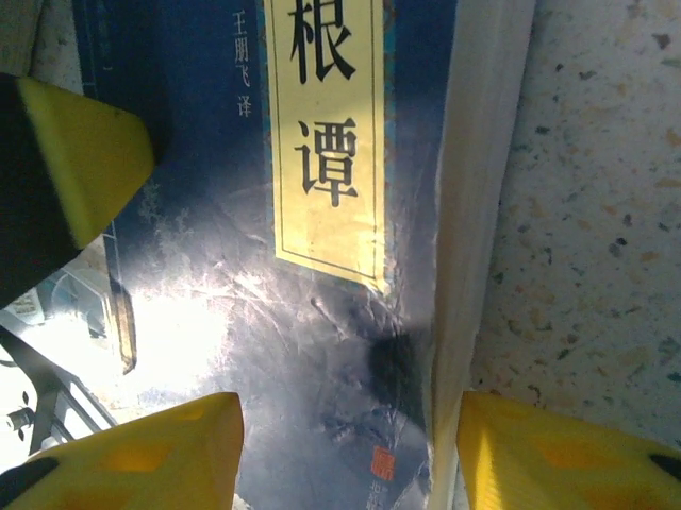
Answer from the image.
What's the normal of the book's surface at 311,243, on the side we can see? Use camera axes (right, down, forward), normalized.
(-0.55, 0.28, -0.79)
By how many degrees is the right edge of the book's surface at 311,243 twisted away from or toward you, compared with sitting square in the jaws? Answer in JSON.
{"direction": "toward", "degrees": 33}
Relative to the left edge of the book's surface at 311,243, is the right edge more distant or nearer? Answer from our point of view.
nearer
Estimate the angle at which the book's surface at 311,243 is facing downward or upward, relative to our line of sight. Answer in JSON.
{"direction": "down", "degrees": 19}
